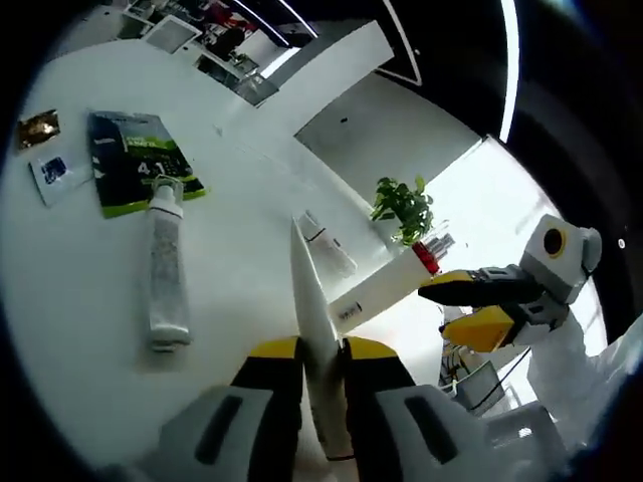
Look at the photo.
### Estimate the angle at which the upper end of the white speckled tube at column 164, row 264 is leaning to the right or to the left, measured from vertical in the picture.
2 degrees left

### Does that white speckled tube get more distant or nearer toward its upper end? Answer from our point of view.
more distant

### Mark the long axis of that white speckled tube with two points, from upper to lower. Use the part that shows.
column 170, row 176 and column 177, row 351

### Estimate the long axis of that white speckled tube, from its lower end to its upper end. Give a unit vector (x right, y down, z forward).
x=-0.40, y=-0.80, z=0.45

